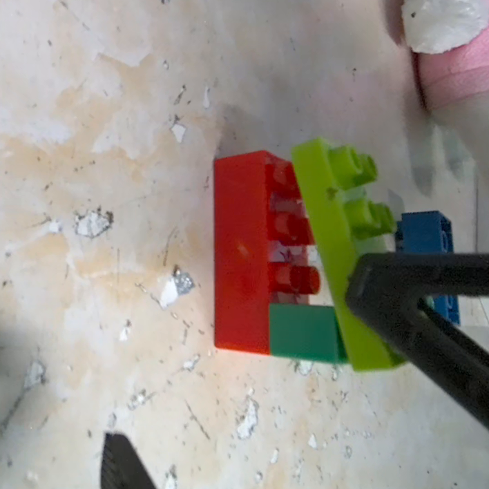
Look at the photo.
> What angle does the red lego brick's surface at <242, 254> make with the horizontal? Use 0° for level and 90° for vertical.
90°
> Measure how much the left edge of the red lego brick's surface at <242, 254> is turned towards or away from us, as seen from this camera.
away by 29°
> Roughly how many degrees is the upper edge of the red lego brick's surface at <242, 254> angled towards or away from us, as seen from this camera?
away by 7°
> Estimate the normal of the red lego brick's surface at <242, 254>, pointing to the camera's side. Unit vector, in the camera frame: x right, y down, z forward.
(-0.47, -0.12, -0.87)
